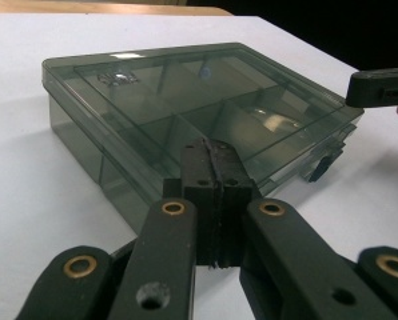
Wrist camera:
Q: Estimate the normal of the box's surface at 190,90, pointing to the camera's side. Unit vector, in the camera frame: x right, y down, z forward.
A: x=0.29, y=-0.74, z=-0.60
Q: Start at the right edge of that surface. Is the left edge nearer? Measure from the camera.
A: Yes
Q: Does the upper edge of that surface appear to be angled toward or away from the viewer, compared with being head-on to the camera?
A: Away from the viewer
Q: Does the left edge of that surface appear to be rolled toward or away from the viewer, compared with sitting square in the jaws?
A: Toward the viewer
